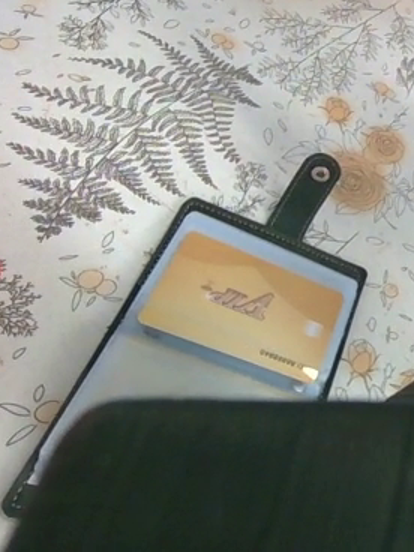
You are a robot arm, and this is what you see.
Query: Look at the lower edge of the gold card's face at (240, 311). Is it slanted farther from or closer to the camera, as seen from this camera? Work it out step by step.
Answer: Normal (right, down, forward): (0.20, -0.43, -0.88)
Result: Closer.
